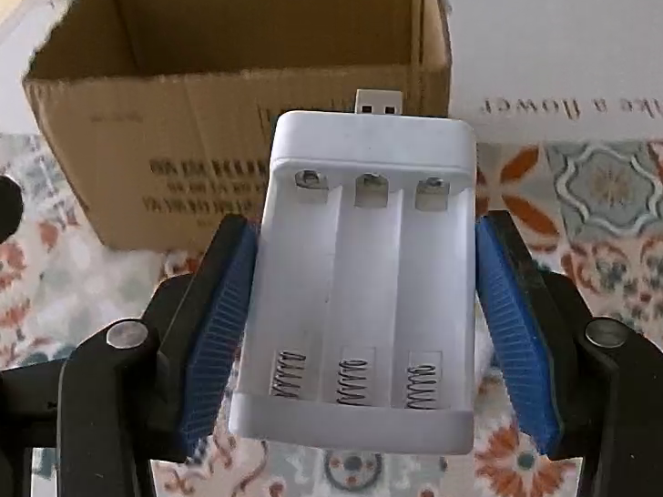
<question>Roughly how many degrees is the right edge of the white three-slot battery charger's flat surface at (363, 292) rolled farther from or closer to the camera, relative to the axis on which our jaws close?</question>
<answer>Farther by 1 degree.</answer>
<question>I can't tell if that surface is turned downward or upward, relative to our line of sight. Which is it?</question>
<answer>Up.</answer>
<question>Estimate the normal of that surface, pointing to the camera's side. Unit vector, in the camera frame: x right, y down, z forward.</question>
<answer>(-0.03, -0.36, -0.93)</answer>
